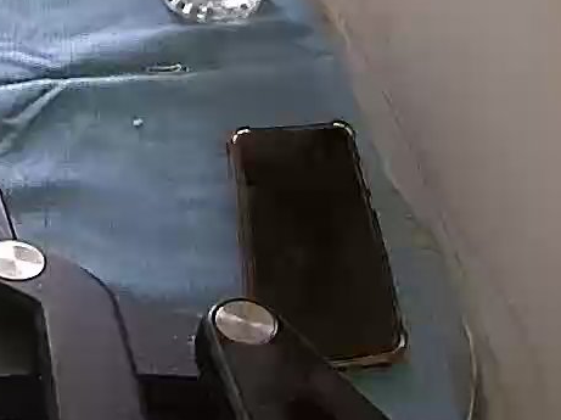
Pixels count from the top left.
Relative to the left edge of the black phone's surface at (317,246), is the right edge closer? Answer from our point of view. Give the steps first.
Normal (right, down, forward): [0.14, -0.63, -0.76]
Result: no

